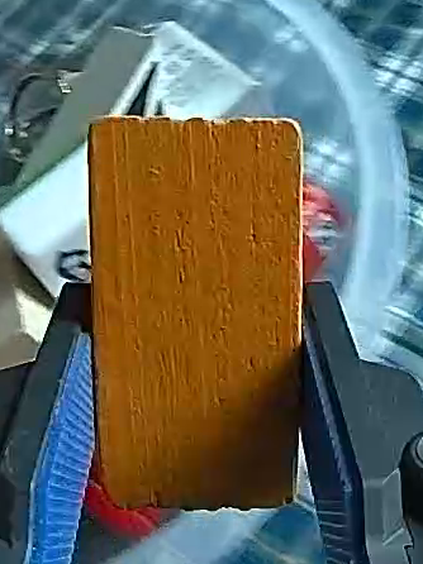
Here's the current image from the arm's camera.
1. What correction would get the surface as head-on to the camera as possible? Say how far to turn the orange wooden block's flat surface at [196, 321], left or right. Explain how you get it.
Normal (right, down, forward): x=0.01, y=0.20, z=-0.98
Result: turn it 1° right
